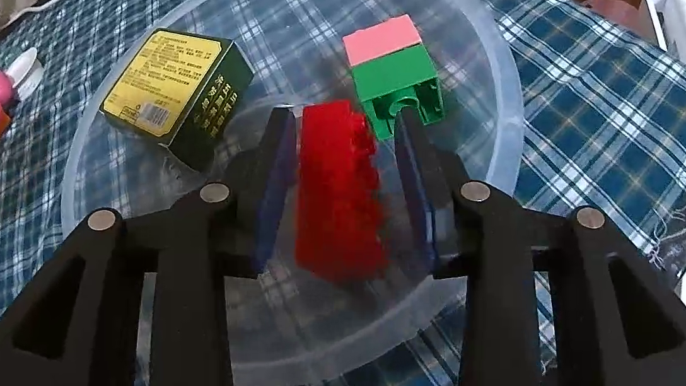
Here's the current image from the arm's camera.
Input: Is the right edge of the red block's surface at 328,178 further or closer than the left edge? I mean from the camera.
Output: closer
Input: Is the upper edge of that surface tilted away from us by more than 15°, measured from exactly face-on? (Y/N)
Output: Y
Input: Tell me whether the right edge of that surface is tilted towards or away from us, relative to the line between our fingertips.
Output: towards
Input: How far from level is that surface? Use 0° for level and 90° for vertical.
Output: 4°
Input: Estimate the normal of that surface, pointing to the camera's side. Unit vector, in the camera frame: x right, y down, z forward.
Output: [-0.26, -0.35, -0.90]
